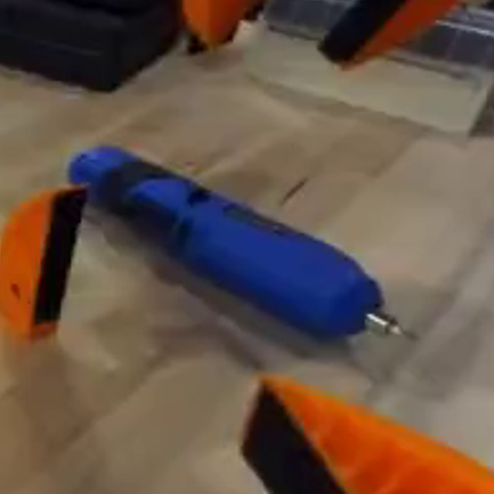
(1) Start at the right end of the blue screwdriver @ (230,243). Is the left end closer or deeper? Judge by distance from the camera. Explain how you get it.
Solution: Ends: left (74,157); right (404,339)
Axis, right to left (right, down, forward): (-0.76, -0.46, 0.46)
Result: deeper
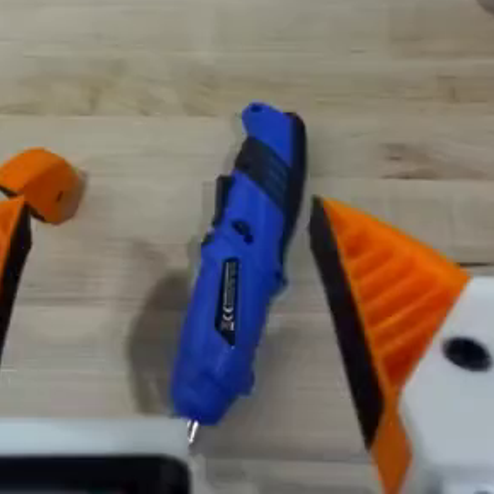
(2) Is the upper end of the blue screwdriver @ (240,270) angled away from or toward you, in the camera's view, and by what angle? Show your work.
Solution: Ends: upper (284,108); lower (193,442)
Axis, lower to upper (right, down, forward): (0.26, -0.94, 0.24)
Result: 13 deg away
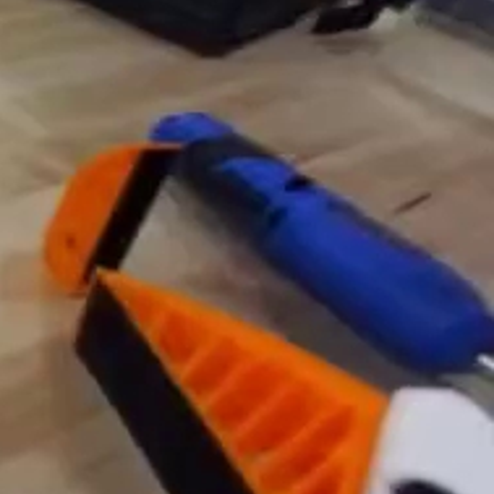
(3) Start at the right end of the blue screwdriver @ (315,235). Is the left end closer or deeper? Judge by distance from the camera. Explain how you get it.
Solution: Ends: left (164,118); right (493,371)
Axis, right to left (right, down, forward): (-0.60, -0.60, 0.52)
Result: deeper
